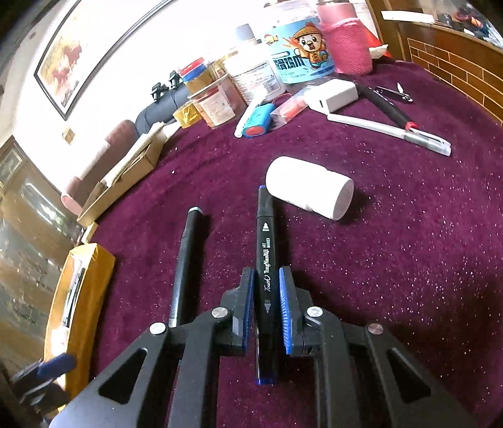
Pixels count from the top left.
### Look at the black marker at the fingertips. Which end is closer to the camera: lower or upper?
the lower end

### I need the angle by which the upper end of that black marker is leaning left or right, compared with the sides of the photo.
left by 1°

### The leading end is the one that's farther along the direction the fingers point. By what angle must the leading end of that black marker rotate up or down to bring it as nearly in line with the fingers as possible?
turn it down by 39°

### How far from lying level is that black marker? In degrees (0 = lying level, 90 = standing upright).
0°

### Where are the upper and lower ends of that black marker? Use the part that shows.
<264, 185> and <269, 384>

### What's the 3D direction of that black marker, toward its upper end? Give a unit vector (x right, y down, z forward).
(0.02, -0.78, 0.63)

